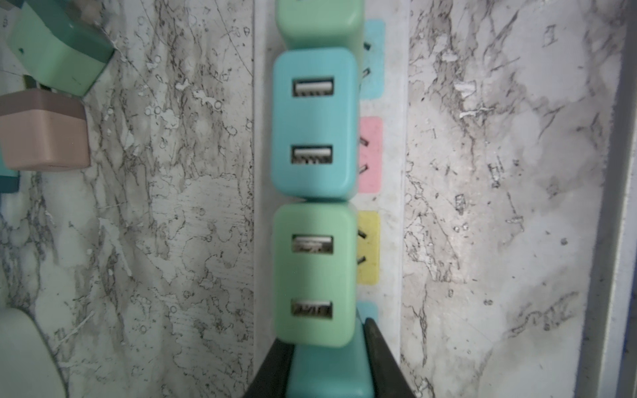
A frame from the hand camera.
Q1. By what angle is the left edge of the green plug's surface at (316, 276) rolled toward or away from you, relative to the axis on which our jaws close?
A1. 6° away.

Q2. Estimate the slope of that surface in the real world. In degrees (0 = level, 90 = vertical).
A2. 4°.

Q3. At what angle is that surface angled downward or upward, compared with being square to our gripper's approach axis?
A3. 27° up.

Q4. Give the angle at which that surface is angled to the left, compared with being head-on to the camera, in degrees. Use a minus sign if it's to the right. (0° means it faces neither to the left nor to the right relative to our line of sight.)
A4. 9

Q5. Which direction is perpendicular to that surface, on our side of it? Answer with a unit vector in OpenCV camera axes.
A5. x=-0.14, y=-0.02, z=-0.99

